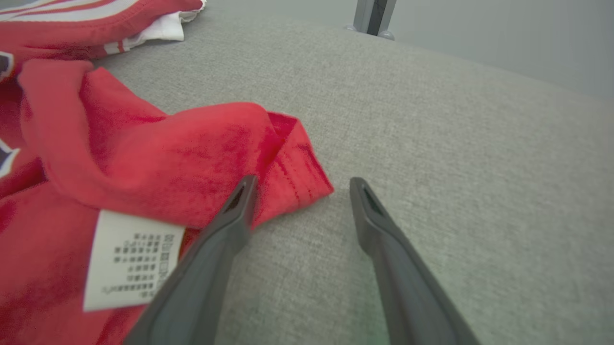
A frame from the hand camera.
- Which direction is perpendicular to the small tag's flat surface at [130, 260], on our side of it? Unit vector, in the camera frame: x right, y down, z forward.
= x=0.73, y=-0.18, z=-0.66
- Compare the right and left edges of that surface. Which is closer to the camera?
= Left
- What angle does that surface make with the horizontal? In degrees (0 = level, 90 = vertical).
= 46°
